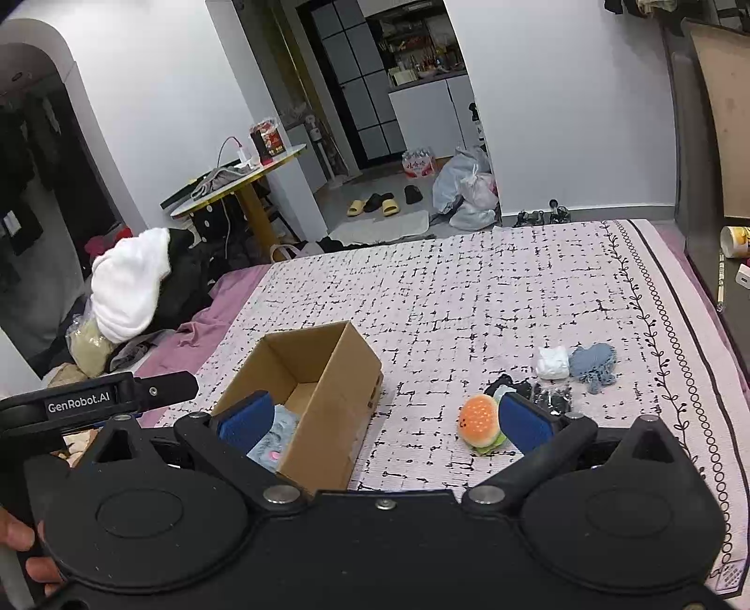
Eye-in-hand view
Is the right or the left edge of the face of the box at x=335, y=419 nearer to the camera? the left edge
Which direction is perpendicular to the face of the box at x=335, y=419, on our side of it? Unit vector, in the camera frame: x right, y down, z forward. x=0.84, y=-0.22, z=-0.49
